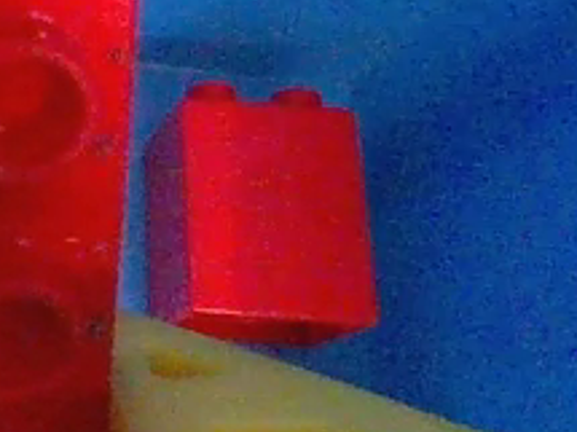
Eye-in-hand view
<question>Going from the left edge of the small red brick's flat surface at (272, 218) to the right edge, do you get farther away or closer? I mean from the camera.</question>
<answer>farther away</answer>
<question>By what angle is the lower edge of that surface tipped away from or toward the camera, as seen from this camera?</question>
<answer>toward by 13°</answer>
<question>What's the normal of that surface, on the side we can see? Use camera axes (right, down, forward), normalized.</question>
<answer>(0.29, -0.22, -0.93)</answer>
